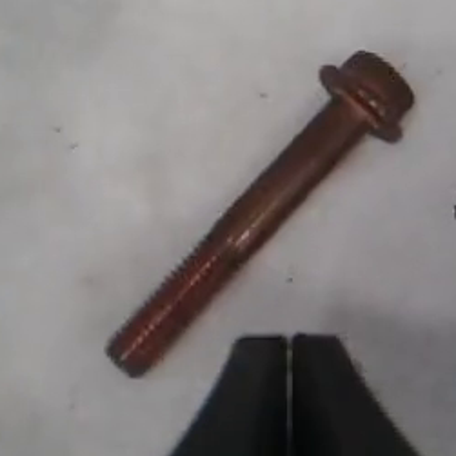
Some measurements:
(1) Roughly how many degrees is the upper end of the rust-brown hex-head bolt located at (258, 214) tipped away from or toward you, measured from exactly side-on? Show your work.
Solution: Ends: upper (393, 67); lower (118, 365)
Axis, lower to upper (right, down, forward): (0.67, -0.73, 0.12)
Result: Away by 9 deg
